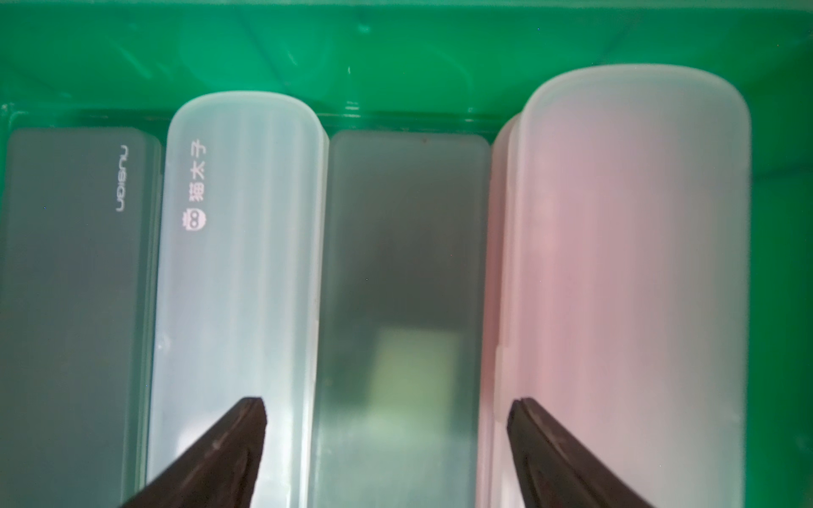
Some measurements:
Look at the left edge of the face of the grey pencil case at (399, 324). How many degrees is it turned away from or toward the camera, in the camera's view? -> 3 degrees away from the camera
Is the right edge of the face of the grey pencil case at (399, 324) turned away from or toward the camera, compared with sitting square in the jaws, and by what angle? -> 4 degrees toward the camera
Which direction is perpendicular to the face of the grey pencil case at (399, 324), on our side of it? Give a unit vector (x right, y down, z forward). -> x=-0.04, y=-0.05, z=-1.00
